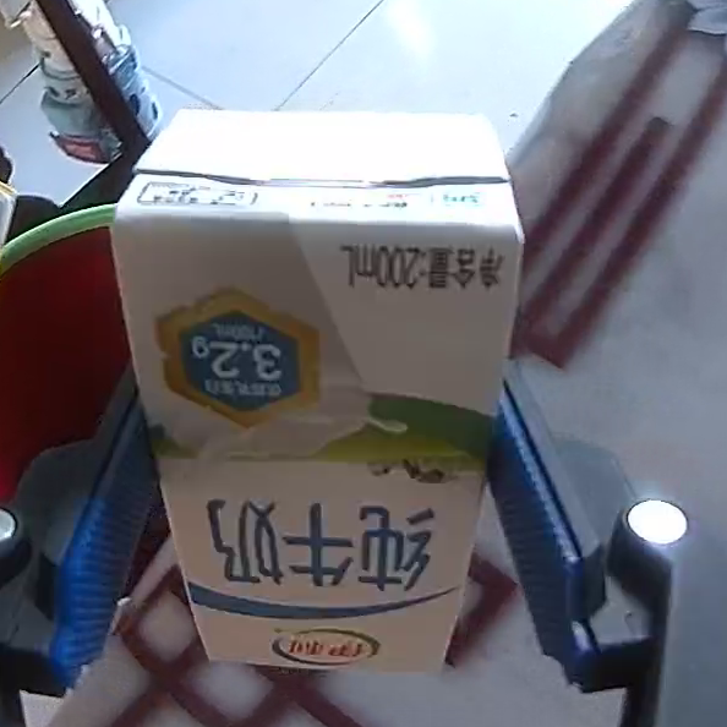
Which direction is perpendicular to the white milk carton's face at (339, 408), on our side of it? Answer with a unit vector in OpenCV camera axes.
(-0.03, 0.57, -0.82)
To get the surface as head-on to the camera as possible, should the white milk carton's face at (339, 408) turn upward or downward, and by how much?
Turn it upward by 38°
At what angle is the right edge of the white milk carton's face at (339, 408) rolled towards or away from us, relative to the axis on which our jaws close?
Towards us by 4°
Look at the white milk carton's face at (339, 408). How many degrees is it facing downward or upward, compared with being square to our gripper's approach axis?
Downward by 7°
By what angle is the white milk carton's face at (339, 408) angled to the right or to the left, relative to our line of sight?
To the left by 4°
